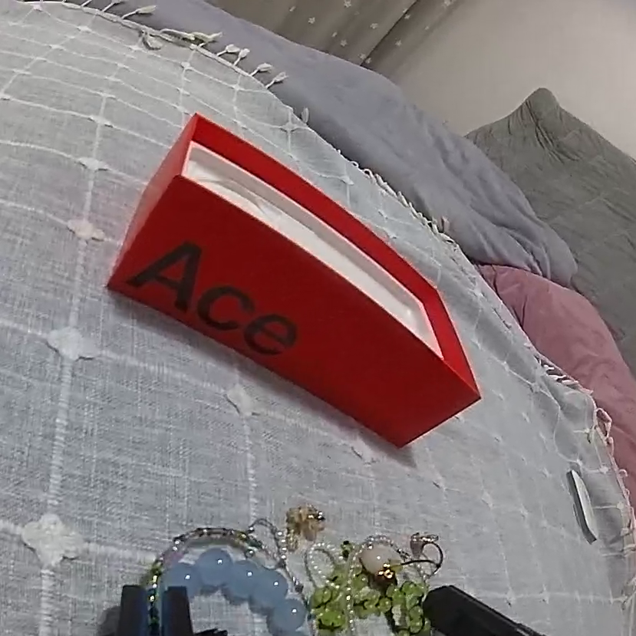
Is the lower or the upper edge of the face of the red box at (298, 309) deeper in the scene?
the lower edge

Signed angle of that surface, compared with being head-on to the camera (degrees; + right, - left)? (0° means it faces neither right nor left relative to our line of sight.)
4

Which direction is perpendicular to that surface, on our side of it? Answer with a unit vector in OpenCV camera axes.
(0.09, 0.61, -0.78)

